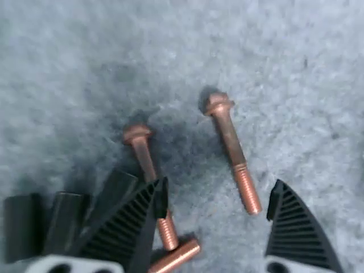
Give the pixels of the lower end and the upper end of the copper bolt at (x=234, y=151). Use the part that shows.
(x=255, y=214) and (x=214, y=92)
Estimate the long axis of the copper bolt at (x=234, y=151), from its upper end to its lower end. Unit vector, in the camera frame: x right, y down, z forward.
(0.29, 0.95, -0.14)
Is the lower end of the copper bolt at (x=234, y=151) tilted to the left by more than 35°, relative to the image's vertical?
No
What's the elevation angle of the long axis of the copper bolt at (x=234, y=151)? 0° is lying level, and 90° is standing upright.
6°
